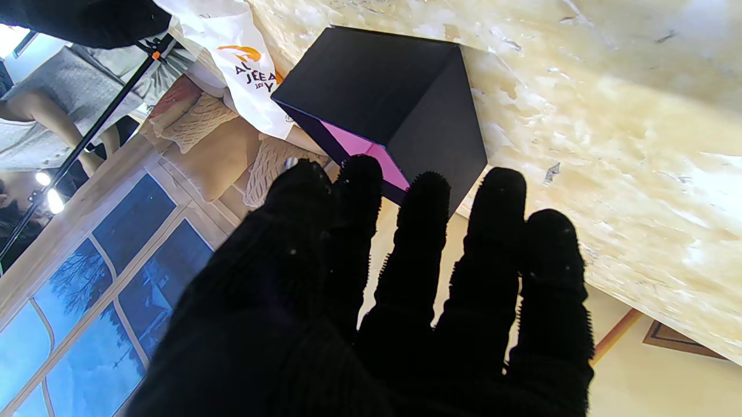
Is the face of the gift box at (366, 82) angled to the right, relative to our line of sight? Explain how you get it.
Normal (right, down, forward): (-0.41, -0.42, -0.81)
Result: no
